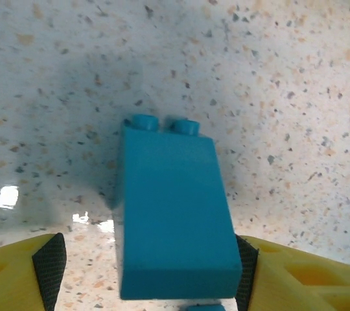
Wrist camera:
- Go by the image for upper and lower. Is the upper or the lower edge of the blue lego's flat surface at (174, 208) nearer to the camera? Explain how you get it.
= Normal (right, down, forward): (0.30, -0.46, -0.83)
Result: lower
